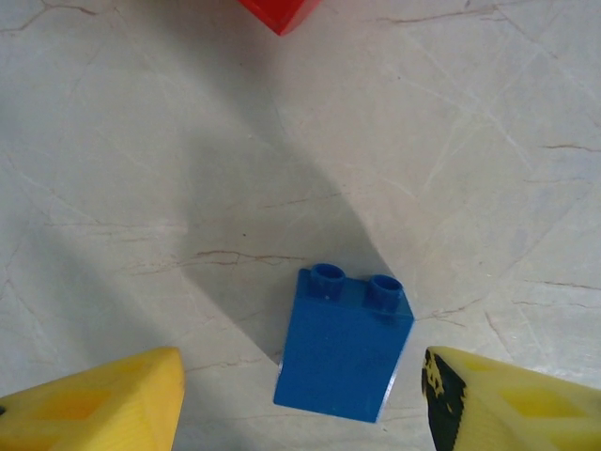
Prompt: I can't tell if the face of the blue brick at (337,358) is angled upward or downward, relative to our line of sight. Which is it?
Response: downward

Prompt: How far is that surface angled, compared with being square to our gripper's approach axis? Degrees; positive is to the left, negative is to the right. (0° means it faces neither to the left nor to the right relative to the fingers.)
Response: 2

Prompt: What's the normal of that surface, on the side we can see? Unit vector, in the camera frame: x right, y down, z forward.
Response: [-0.03, 0.36, -0.93]

